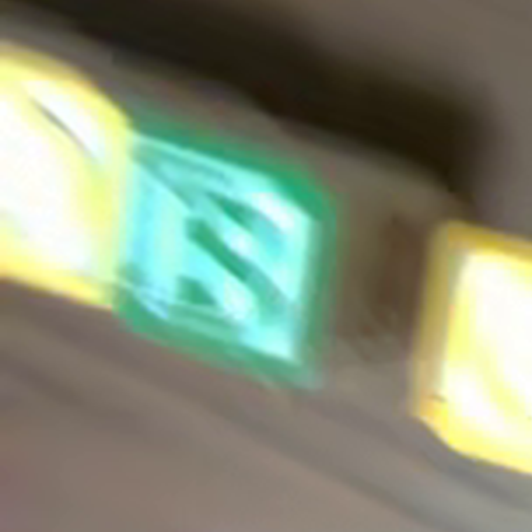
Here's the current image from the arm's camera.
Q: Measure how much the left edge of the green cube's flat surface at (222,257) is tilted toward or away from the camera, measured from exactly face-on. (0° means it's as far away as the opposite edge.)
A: 39 degrees away.
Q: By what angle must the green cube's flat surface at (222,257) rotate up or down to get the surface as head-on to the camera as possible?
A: Turn it 4 degrees up.
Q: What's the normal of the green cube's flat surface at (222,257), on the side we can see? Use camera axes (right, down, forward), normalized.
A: x=-0.62, y=0.05, z=-0.79
